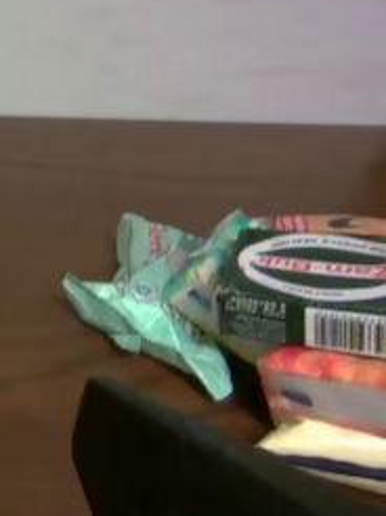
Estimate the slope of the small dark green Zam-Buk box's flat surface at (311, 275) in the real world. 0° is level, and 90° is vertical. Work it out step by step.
Normal (right, down, forward): (0.01, -0.87, -0.49)
Up: (0.32, -0.82, -0.48)
Result: 18°.

